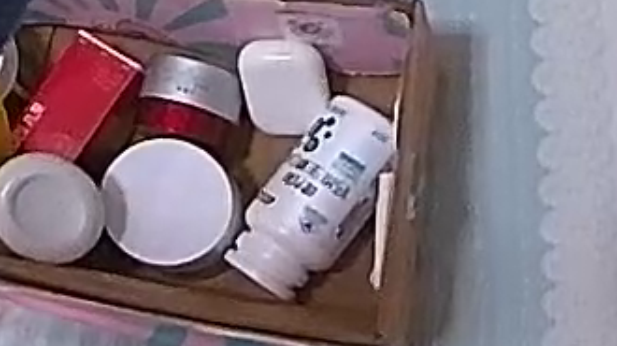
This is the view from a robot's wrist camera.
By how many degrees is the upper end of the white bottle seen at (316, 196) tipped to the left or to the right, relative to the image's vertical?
35° to the right
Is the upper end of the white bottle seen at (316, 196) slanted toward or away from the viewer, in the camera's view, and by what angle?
2° toward the viewer
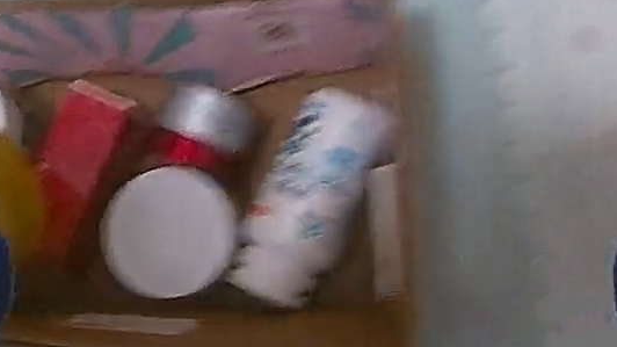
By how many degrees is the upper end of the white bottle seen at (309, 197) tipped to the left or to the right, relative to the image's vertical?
24° to the right
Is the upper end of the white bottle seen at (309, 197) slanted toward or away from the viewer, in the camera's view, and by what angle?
1° toward the viewer
